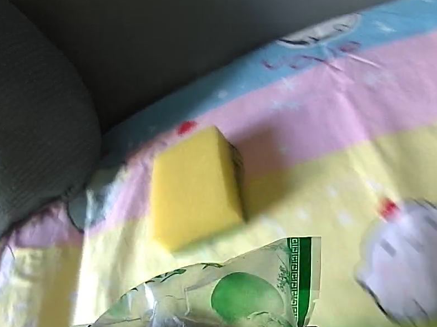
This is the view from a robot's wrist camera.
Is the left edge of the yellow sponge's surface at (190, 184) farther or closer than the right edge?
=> Farther
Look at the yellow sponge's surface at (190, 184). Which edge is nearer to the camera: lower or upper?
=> Lower
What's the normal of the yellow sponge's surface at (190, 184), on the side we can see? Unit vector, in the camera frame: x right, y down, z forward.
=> (-0.51, -0.58, -0.64)
